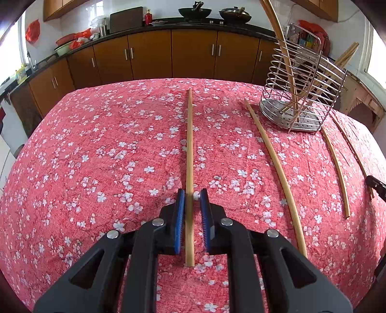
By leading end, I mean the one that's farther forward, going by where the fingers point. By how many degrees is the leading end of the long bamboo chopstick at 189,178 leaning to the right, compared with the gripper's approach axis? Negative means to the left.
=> 0
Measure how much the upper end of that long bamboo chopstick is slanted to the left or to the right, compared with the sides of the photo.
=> 0 deg
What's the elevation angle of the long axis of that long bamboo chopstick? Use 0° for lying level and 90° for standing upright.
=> 0 deg
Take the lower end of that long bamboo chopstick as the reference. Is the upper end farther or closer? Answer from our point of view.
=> farther
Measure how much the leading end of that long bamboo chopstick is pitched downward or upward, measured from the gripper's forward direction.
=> 36 deg upward
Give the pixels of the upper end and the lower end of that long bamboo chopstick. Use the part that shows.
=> 190,88 and 189,266
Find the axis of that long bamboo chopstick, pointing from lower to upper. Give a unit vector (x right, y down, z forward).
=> (-0.01, -0.78, 0.62)
